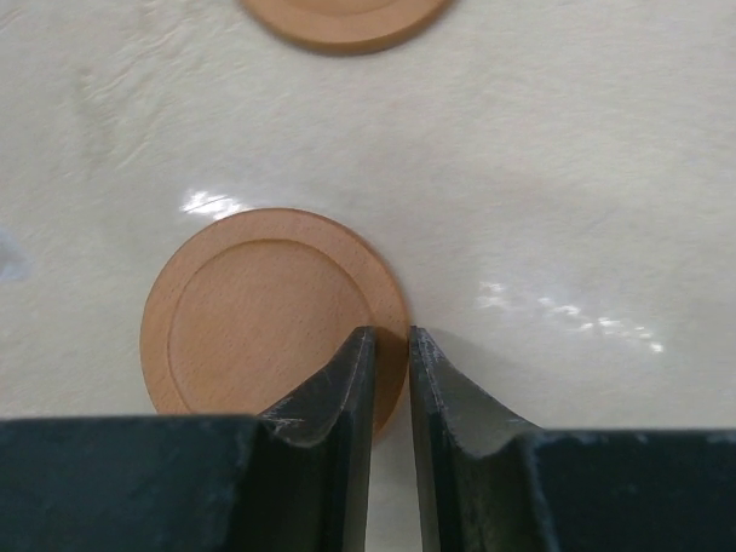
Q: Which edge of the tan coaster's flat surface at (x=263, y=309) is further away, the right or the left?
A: left
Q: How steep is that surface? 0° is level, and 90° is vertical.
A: 1 degree
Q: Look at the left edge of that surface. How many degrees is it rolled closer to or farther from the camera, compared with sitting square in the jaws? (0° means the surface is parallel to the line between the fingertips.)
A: 3 degrees farther
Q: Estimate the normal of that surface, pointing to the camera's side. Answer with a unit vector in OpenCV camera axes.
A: x=-0.12, y=-0.01, z=-0.99
